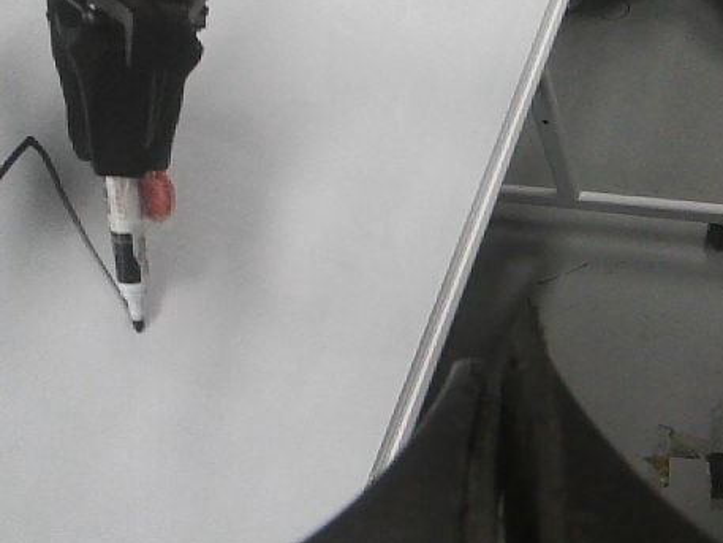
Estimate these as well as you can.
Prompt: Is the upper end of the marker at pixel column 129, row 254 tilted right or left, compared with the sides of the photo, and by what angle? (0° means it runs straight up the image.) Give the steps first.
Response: Ends: upper column 120, row 177; lower column 139, row 331
Result: Left by 7 degrees

